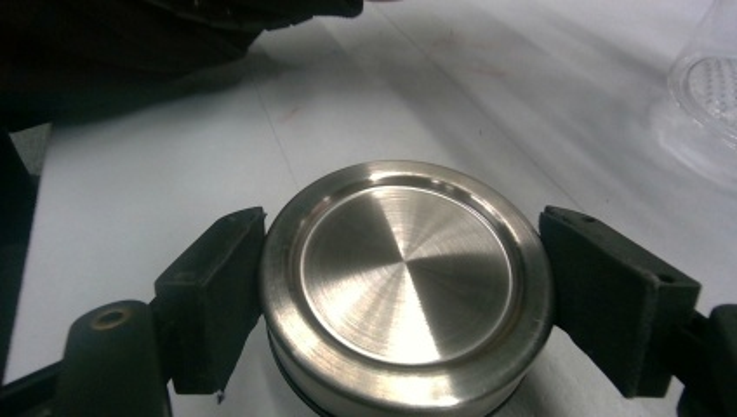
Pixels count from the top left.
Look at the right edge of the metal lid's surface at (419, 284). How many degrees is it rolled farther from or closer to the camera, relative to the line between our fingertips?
3 degrees closer to the camera
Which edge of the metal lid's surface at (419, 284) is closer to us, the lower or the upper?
the lower edge
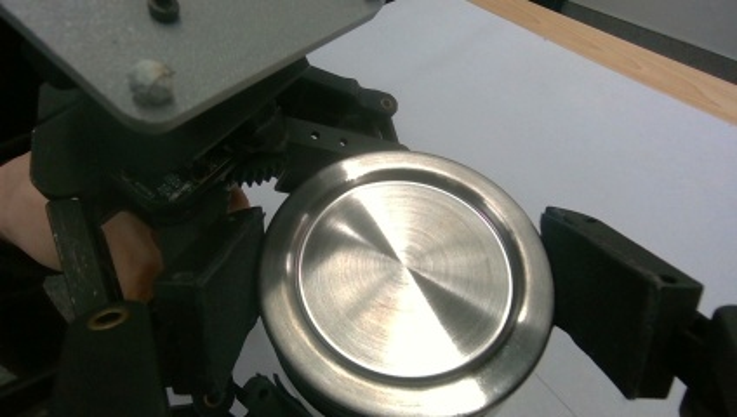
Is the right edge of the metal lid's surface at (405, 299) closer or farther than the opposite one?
farther
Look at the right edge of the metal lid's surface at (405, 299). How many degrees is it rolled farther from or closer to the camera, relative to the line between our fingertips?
5 degrees farther from the camera
